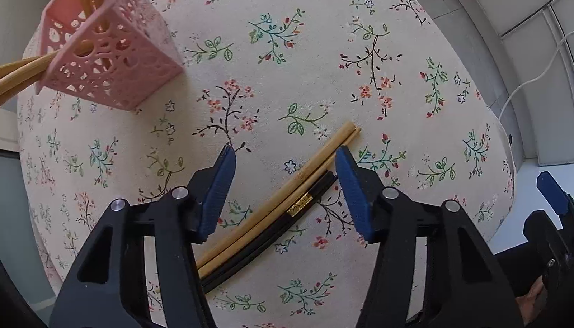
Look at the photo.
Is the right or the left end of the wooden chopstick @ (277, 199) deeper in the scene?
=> Left
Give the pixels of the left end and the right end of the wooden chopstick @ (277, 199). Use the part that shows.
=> (196, 265) and (352, 122)
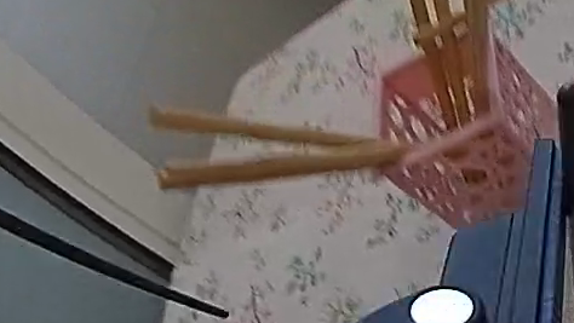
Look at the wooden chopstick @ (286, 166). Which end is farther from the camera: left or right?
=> Right
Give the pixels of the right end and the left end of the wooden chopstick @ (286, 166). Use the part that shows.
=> (415, 150) and (157, 179)
